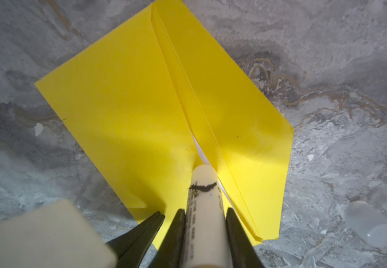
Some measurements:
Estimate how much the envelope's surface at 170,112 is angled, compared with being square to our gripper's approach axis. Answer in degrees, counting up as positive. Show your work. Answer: Normal (right, down, forward): [-0.10, 0.31, -0.94]
Fingers: [0.05, -0.46, 0.88]
Result: 10
